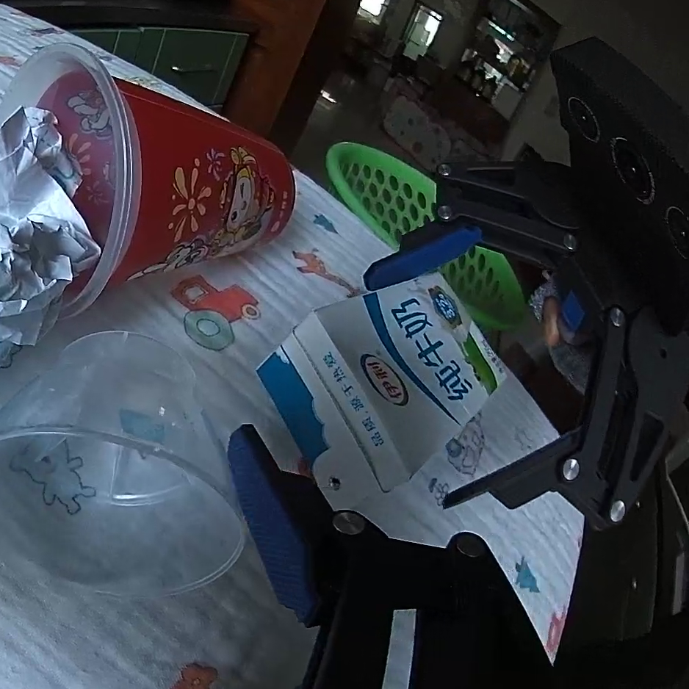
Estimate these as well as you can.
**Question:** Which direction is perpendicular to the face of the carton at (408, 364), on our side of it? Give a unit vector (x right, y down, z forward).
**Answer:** [0.58, -0.55, -0.61]

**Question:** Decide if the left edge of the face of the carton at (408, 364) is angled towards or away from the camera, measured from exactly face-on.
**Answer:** Towards the camera.

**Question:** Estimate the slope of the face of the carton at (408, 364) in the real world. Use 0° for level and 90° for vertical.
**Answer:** 3 degrees.

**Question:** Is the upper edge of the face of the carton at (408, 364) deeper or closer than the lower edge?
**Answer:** Deeper.

